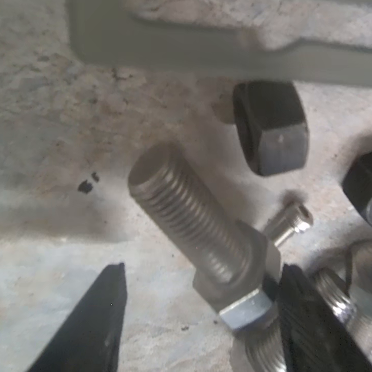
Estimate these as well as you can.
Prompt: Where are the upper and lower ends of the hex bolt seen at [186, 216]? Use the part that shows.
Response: [135, 162] and [240, 276]

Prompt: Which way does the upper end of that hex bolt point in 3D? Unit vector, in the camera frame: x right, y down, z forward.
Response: x=-0.63, y=-0.64, z=-0.45

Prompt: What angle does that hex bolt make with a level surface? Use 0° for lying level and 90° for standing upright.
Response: 12 degrees

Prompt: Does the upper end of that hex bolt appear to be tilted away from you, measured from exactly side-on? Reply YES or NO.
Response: NO

